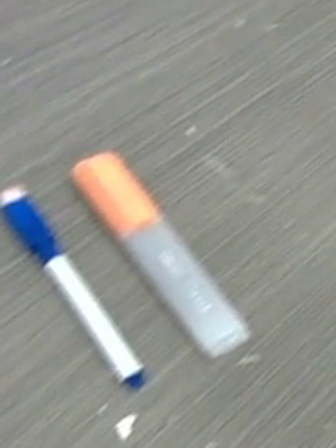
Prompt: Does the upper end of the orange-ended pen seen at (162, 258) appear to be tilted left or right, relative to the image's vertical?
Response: Left.

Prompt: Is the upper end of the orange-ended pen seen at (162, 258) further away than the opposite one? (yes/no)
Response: Yes.

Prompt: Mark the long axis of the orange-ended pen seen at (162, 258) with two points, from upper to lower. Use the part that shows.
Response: (86, 158) and (232, 349)

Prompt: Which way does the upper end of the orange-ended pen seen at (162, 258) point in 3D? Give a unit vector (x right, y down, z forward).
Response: [-0.52, -0.76, 0.39]

